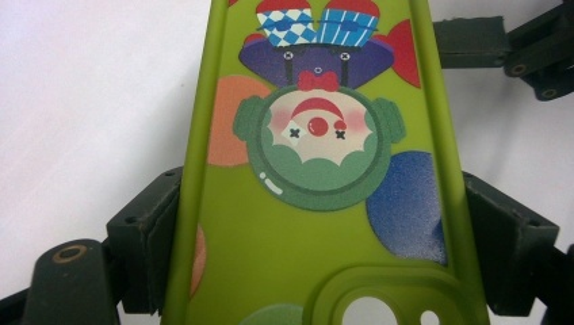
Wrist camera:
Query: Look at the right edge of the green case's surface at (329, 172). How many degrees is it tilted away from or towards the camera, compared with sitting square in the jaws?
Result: 2° towards.
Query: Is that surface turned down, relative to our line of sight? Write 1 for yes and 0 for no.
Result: 0
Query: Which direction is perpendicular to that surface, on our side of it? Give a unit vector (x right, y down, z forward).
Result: (-0.03, -0.32, -0.95)
